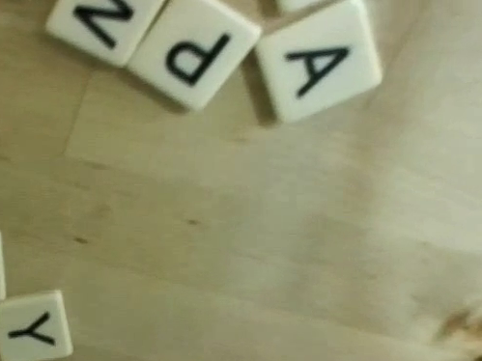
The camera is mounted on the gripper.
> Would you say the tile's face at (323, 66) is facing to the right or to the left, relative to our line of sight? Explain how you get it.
Normal (right, down, forward): (0.24, 0.30, -0.92)
Result: right
